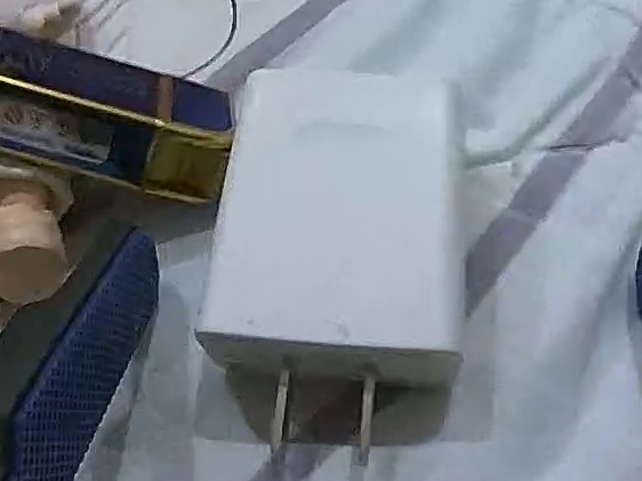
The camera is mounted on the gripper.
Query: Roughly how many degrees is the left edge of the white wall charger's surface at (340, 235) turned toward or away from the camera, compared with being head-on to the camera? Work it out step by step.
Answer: Normal (right, down, forward): x=-0.11, y=-0.45, z=-0.89
Result: 5 degrees away
